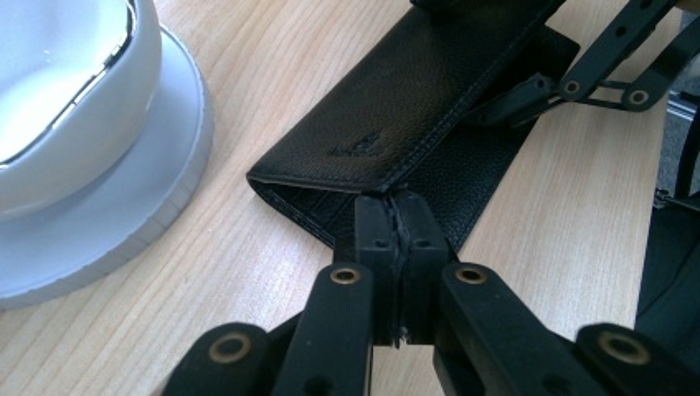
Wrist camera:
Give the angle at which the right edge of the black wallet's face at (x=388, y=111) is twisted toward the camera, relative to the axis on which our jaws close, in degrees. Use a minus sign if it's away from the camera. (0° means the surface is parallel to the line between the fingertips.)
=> 22
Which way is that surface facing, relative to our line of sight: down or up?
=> up
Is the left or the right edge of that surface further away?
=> the left edge
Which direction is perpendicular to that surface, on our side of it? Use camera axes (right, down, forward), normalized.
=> [-0.37, -0.63, -0.68]
